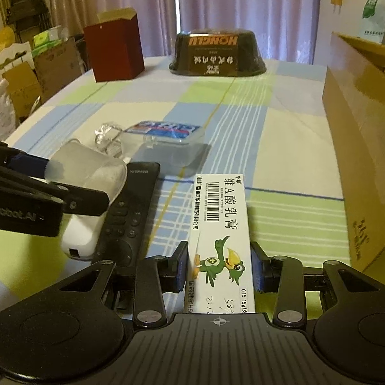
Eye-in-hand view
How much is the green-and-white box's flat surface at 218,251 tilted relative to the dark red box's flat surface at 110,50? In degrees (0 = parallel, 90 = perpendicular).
86°
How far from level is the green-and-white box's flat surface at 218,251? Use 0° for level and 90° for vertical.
2°
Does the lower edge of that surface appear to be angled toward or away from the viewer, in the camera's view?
toward
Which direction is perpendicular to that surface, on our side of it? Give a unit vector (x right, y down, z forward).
[-0.11, -0.70, -0.71]
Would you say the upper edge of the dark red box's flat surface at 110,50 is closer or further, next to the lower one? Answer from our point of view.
closer
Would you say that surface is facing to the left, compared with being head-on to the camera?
yes
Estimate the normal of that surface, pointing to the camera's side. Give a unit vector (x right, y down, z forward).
[-0.19, 0.76, -0.62]
